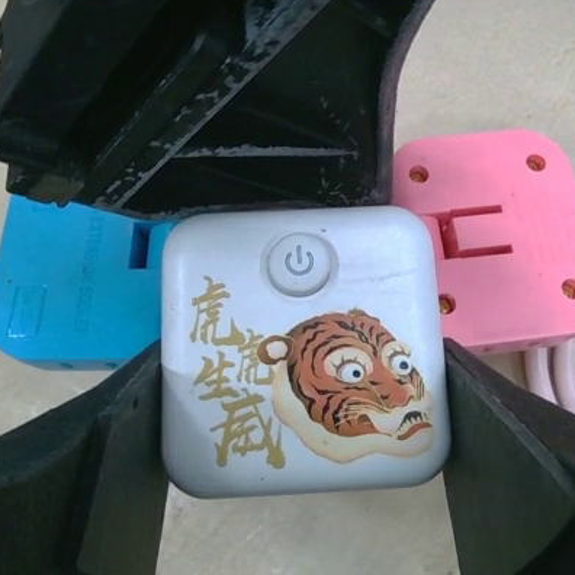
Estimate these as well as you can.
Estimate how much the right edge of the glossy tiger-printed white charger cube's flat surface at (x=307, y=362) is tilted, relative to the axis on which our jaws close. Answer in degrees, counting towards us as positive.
-4

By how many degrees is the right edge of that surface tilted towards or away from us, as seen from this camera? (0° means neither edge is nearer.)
away by 3 degrees

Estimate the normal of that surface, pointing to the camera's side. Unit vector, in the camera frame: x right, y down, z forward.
[0.02, -0.15, -0.99]

